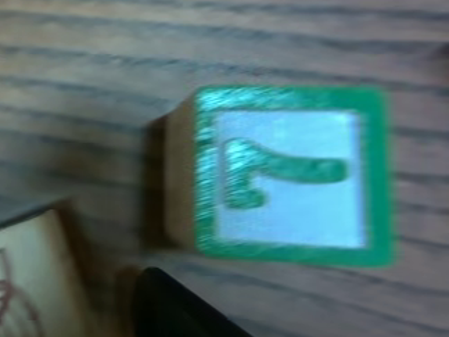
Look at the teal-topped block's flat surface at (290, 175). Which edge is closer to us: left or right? left
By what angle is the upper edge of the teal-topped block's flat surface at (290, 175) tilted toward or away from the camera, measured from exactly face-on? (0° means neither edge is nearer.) 3° away
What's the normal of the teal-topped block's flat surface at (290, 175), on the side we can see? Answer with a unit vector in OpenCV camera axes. x=0.23, y=-0.05, z=-0.97
